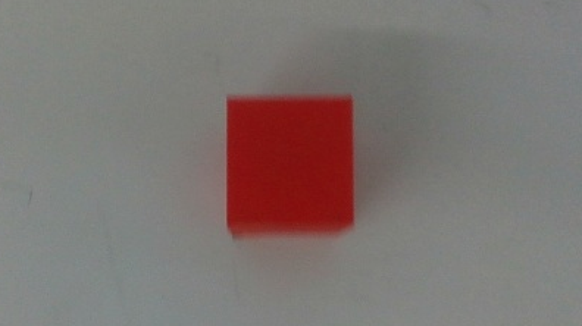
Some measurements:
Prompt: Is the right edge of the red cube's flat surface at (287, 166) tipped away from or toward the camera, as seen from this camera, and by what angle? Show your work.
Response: Normal (right, down, forward): (0.06, -0.12, -0.99)
Result: Away from the camera by 3°.

